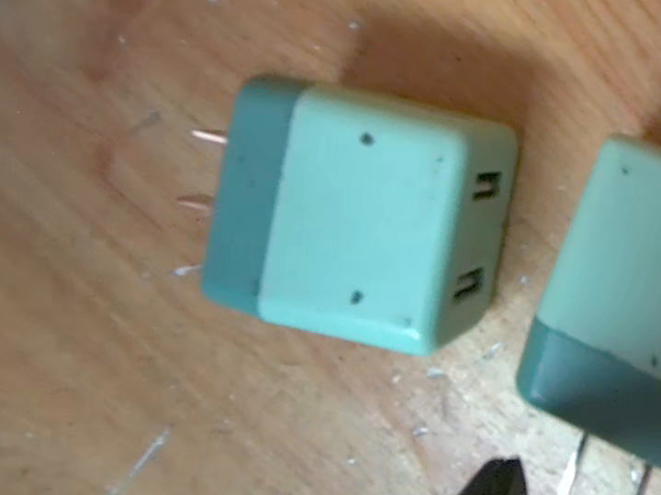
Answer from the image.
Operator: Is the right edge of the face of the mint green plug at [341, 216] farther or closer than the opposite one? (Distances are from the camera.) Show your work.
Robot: Normal (right, down, forward): (-0.59, 0.11, -0.80)
Result: Closer.
